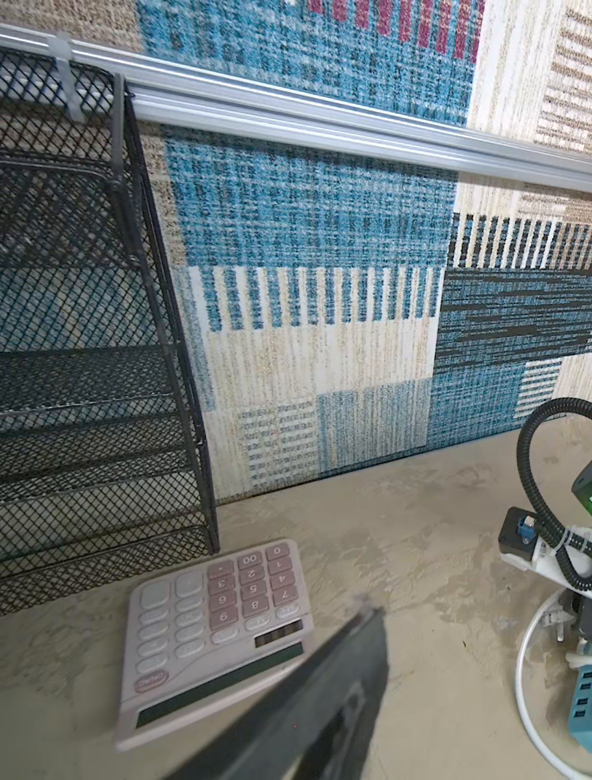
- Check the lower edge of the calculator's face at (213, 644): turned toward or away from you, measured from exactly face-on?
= toward
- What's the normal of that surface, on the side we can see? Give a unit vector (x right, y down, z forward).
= x=-0.06, y=-0.86, z=-0.50
